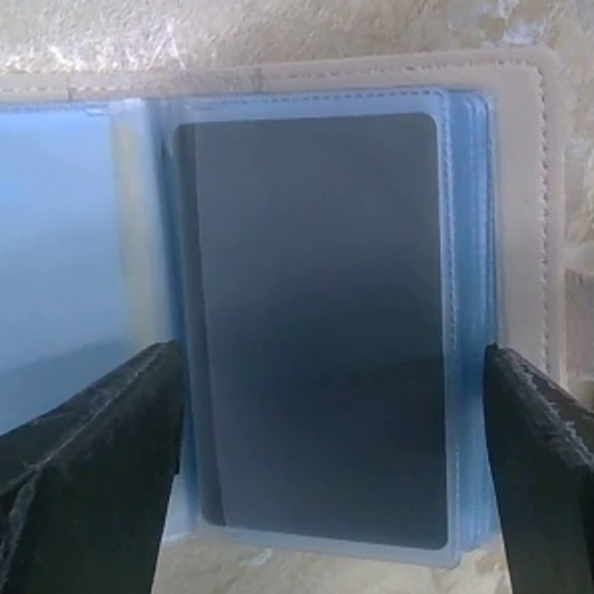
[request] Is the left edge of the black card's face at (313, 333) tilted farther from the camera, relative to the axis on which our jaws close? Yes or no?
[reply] yes
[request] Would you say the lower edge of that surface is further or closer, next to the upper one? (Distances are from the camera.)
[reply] further
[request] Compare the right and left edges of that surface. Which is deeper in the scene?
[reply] left
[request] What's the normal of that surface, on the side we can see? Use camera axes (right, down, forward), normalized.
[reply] [-0.34, 0.22, -0.92]
